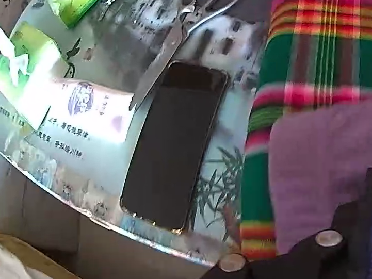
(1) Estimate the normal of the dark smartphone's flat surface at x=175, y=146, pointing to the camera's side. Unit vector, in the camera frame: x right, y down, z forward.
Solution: (-0.35, -0.32, -0.88)
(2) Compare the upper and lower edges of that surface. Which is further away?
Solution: The upper edge.
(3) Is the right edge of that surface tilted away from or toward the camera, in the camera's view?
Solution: Toward the camera.
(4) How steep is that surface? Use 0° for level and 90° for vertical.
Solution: 1°.
